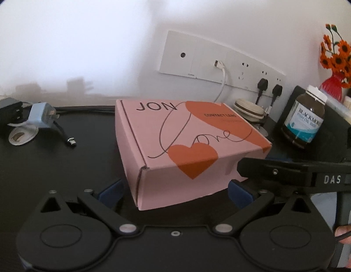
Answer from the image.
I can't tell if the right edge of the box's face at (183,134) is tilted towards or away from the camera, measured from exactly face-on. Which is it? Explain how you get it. Normal (right, down, forward): [0.22, -0.79, -0.57]
Result: away from the camera
